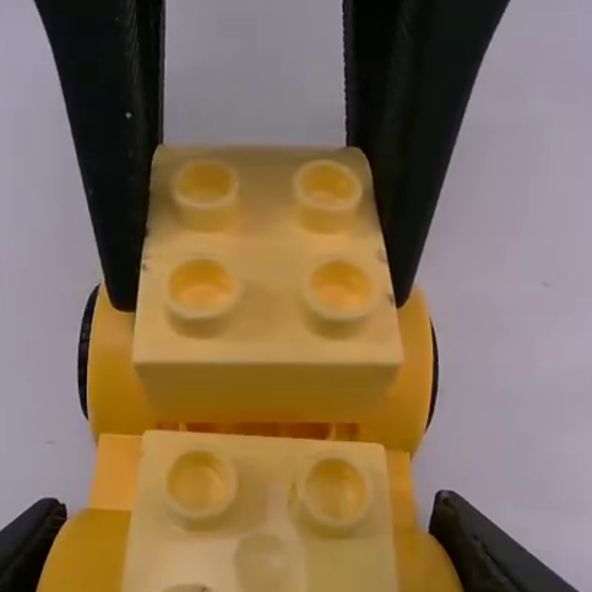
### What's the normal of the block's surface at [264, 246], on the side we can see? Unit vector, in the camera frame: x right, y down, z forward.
[0.12, -0.46, -0.88]

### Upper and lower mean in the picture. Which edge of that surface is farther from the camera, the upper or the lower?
The upper edge.

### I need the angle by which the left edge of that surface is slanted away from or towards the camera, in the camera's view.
5° towards the camera.

